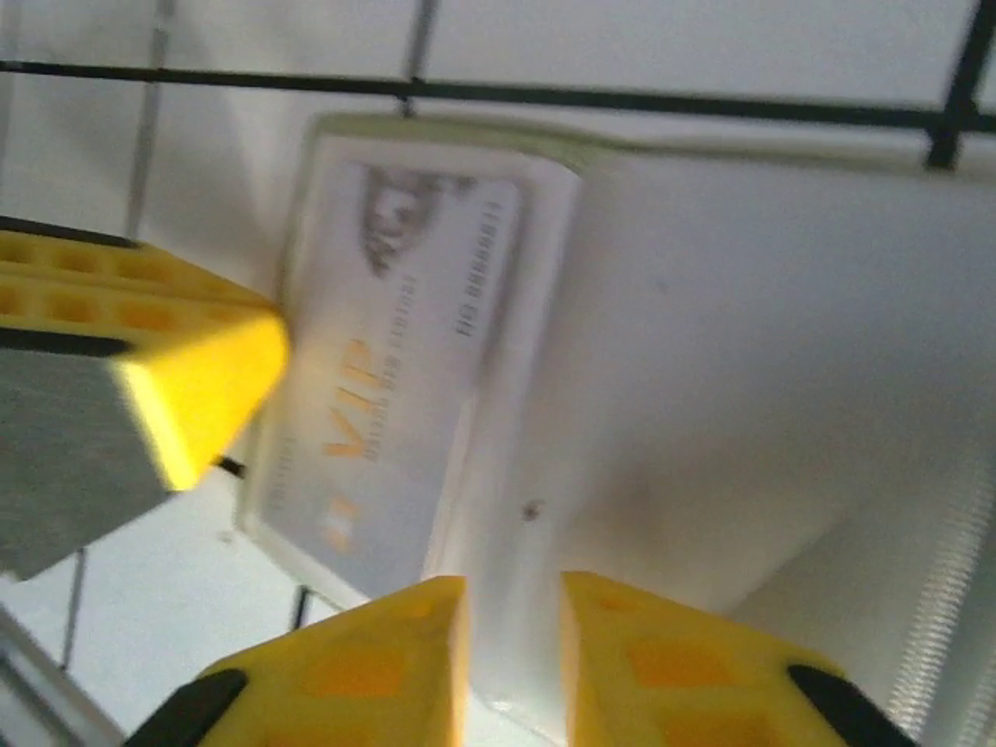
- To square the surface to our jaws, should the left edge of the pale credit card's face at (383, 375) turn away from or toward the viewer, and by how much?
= Turn it 33 degrees toward the viewer
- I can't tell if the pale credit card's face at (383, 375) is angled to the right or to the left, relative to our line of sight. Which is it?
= To the left
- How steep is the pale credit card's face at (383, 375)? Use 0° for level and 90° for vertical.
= 5 degrees
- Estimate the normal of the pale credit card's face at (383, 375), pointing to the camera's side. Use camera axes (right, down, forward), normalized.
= x=-0.56, y=-0.05, z=-0.82
